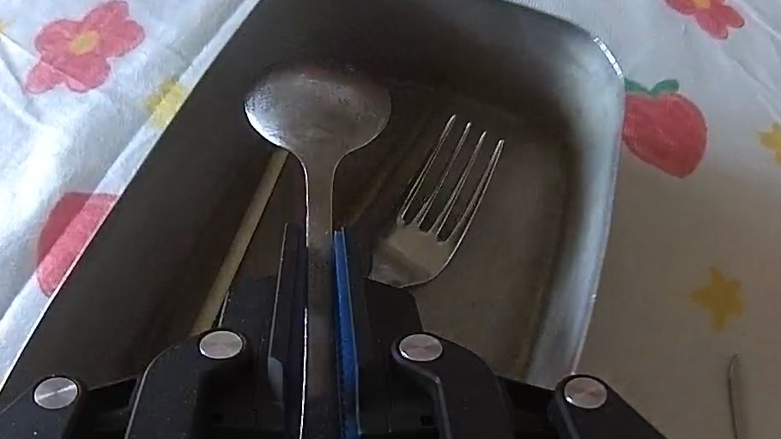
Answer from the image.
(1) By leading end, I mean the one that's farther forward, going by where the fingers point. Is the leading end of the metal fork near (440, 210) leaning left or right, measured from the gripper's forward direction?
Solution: right
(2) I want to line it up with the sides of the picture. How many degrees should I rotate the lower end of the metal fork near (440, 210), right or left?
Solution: turn it right by 26 degrees
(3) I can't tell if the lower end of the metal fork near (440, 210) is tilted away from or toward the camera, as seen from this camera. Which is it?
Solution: toward the camera
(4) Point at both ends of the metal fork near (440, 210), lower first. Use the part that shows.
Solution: (398, 292) and (479, 126)
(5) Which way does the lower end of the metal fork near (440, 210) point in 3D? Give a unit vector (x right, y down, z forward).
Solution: (-0.43, 0.81, -0.40)
